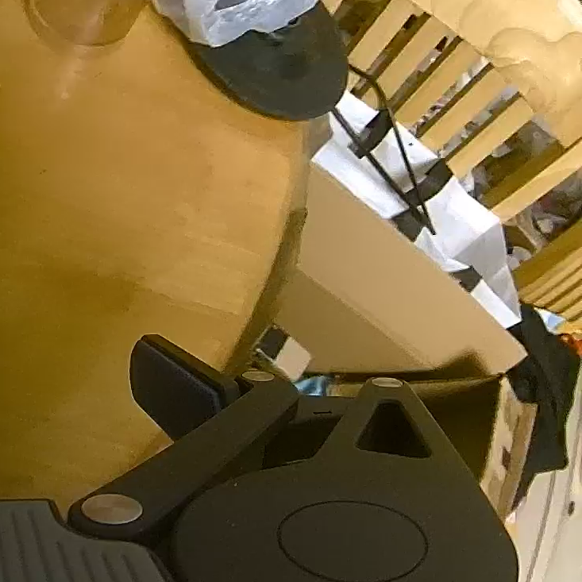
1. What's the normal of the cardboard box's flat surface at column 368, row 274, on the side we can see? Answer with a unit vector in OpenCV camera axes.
[0.02, 0.62, -0.78]
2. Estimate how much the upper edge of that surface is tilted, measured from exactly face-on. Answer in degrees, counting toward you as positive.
37
